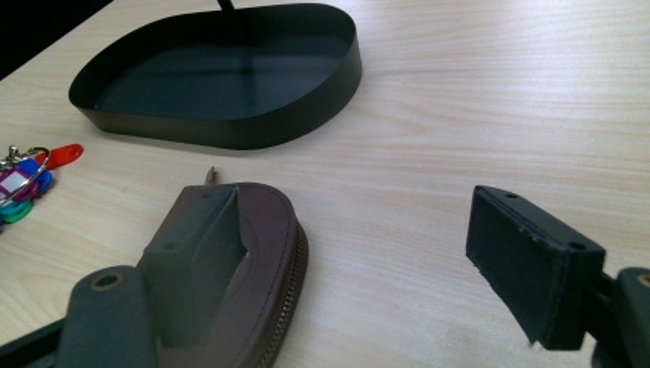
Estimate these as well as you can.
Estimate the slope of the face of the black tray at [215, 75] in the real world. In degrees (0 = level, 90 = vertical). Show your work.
Normal (right, down, forward): (-0.26, -0.59, -0.77)
Up: (-0.24, -0.60, -0.76)
Result: 1°

